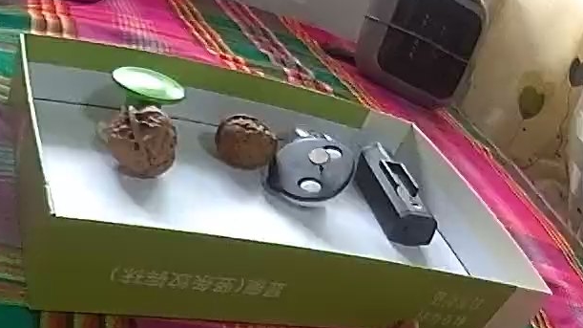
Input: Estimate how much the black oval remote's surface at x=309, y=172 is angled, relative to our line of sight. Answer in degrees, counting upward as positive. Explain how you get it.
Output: Normal (right, down, forward): (-0.02, -0.76, -0.65)
Result: 49
